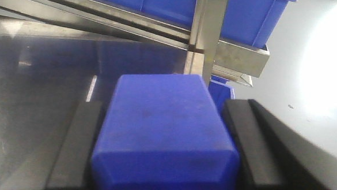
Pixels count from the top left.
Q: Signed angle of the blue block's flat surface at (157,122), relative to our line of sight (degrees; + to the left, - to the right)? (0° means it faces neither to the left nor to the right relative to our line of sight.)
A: 3
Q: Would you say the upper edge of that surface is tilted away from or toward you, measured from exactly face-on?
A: away from me
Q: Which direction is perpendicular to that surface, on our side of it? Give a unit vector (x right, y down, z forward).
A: (-0.01, -0.87, -0.49)
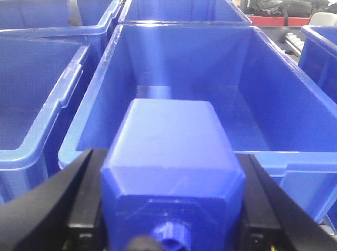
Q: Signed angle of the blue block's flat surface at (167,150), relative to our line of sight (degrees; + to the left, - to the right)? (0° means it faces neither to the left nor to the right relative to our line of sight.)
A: -1
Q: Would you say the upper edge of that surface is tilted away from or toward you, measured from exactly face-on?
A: away from me
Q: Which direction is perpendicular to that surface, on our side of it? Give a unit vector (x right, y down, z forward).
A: (0.01, -0.85, -0.52)
